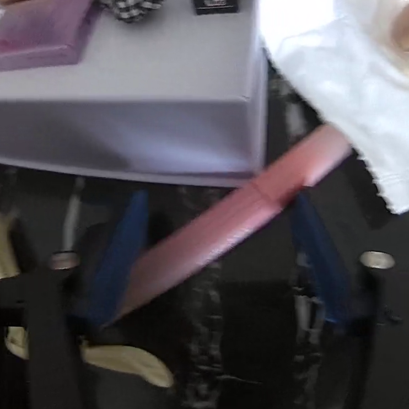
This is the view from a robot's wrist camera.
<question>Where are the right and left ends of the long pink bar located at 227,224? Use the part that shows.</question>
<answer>342,133 and 106,304</answer>
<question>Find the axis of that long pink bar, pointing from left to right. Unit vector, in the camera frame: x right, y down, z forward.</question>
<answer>[0.81, -0.58, 0.04]</answer>
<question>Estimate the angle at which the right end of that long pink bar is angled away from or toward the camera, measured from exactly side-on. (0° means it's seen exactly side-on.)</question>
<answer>4° away from the camera</answer>
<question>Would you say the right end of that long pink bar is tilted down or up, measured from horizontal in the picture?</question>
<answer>up</answer>
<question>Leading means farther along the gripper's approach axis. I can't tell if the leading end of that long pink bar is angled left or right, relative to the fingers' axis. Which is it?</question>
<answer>right</answer>
